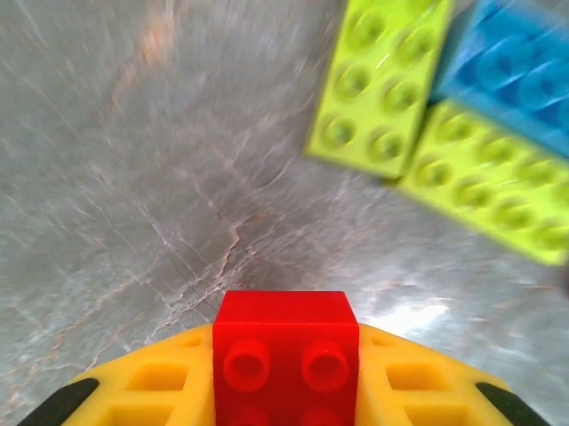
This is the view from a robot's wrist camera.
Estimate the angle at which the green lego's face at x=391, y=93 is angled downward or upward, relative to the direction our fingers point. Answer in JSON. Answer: {"direction": "up", "degrees": 21}
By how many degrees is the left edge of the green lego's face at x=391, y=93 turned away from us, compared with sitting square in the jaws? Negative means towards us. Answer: -5
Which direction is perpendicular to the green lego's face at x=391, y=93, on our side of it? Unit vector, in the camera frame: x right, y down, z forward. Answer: (0.07, 0.09, -0.99)
